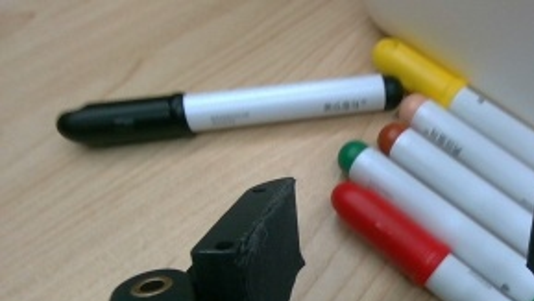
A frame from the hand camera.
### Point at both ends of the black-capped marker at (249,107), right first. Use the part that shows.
(403,89) and (58,130)

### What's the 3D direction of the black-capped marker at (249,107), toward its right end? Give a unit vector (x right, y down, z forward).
x=0.98, y=-0.17, z=-0.06

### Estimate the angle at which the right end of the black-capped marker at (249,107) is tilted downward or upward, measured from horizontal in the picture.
Up by 7 degrees

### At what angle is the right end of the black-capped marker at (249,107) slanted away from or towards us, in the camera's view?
Towards by 5 degrees

